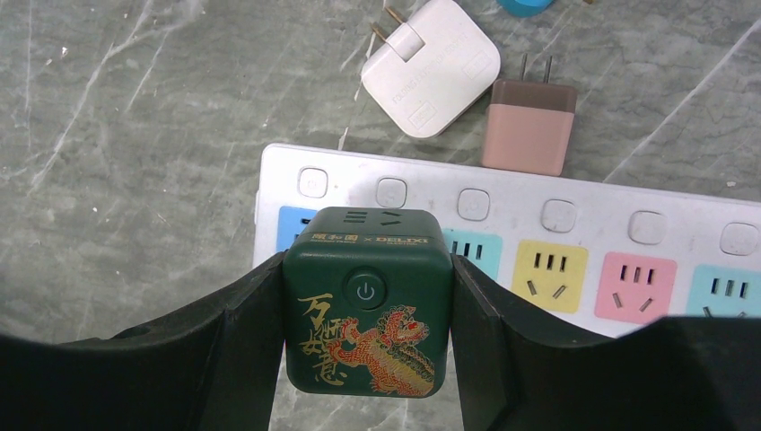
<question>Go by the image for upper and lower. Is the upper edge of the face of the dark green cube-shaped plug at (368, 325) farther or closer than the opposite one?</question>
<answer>Closer</answer>
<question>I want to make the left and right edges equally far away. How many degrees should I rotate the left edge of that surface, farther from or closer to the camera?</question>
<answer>Turn it 7 degrees closer to the camera</answer>
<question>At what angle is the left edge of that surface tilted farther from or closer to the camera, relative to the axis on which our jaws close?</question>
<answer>4 degrees farther</answer>
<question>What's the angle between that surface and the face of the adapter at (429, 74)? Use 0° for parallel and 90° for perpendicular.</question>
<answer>6 degrees</answer>
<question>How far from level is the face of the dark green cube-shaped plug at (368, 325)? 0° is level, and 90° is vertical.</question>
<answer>5 degrees</answer>
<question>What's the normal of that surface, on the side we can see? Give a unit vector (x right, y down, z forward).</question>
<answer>[-0.09, 0.17, -0.98]</answer>
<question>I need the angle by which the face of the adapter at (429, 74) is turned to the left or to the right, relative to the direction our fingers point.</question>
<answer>10 degrees left</answer>
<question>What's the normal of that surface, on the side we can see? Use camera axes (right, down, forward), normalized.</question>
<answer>[-0.15, 0.10, -0.98]</answer>
